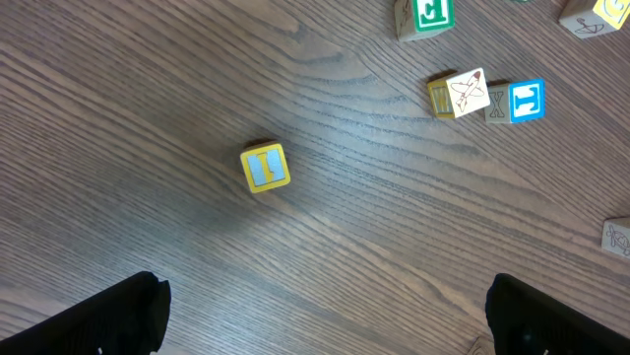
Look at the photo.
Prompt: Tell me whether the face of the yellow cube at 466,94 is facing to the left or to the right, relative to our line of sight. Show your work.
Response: Normal (right, down, forward): [0.09, 0.20, -0.97]
Result: Right.

